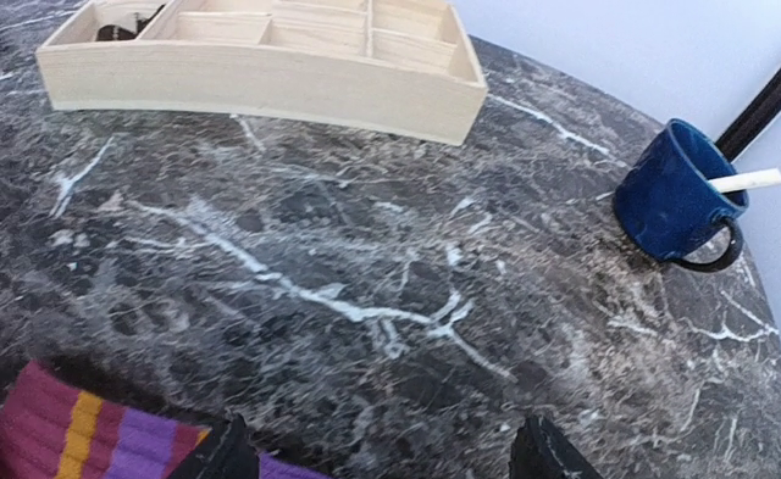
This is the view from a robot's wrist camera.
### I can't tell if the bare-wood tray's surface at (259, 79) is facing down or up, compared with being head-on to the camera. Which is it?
Down.

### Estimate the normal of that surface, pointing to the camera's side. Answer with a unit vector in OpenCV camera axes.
(0.03, 0.80, -0.60)

